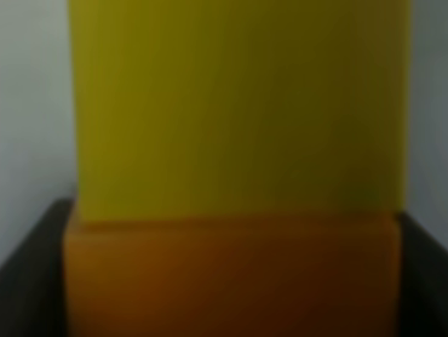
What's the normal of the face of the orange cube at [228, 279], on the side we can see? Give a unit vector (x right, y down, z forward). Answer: (0.08, 0.29, -0.95)
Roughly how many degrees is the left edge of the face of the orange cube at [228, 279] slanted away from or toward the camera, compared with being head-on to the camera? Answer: toward by 5 degrees
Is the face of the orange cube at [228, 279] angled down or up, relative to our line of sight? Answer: down
